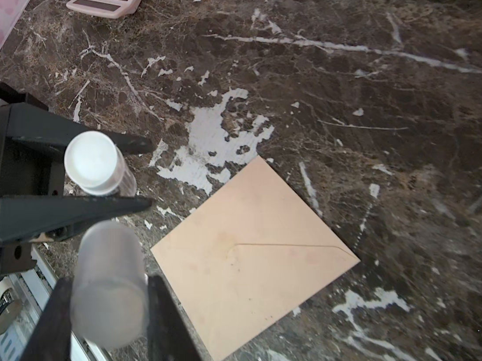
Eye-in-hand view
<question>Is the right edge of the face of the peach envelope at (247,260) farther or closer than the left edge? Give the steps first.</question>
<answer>Normal (right, down, forward): (-0.14, -0.10, -0.98)
Result: closer</answer>
